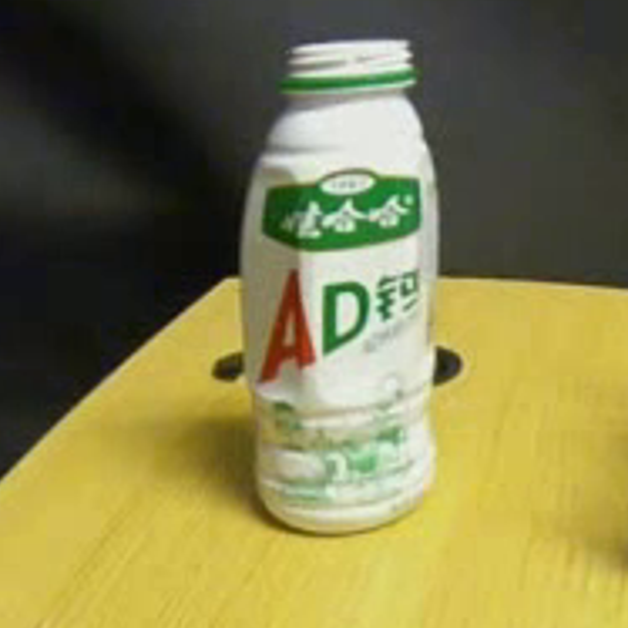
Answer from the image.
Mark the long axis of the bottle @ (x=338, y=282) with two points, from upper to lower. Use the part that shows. (x=352, y=41) and (x=345, y=535)
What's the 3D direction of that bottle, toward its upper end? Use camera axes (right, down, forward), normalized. x=-0.06, y=-0.97, z=-0.23
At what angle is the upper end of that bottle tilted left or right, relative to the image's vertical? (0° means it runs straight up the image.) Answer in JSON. {"direction": "right", "degrees": 1}
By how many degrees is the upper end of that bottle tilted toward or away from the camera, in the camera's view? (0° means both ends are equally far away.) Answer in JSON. {"direction": "toward", "degrees": 12}
